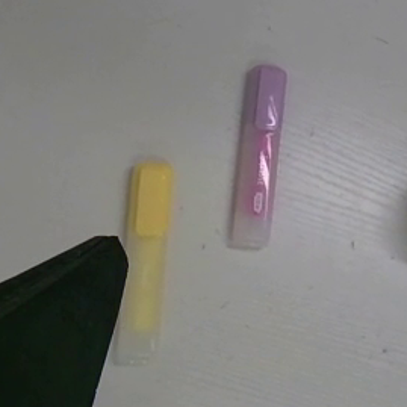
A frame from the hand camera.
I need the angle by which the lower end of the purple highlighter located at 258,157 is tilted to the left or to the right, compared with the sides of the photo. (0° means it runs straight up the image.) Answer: 7° to the left
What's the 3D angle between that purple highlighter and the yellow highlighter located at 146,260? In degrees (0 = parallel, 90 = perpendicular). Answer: 3°
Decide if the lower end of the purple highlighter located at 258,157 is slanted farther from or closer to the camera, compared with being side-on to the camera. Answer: closer to the camera
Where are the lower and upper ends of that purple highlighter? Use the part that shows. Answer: 247,248 and 270,65
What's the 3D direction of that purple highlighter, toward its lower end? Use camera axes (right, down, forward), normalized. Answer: x=-0.13, y=0.99, z=-0.09
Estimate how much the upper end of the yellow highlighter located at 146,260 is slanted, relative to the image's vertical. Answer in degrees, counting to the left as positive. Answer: -6
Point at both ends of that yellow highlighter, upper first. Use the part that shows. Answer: 156,161 and 136,364
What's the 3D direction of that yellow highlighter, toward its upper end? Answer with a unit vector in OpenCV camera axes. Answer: x=0.09, y=-0.99, z=0.06
